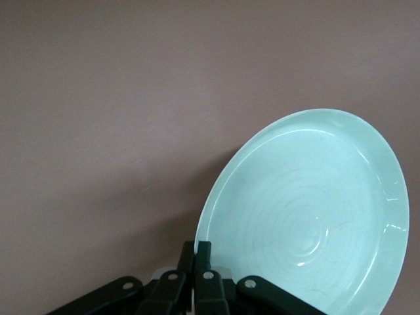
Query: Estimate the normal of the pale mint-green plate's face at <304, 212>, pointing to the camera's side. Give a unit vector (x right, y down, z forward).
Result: [0.25, 0.11, -0.96]
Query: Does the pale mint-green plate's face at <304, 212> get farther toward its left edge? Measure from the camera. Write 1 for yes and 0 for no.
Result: 0
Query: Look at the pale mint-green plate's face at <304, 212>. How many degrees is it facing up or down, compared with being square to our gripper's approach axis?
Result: 3 deg down
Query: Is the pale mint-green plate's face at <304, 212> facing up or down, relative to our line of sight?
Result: Down
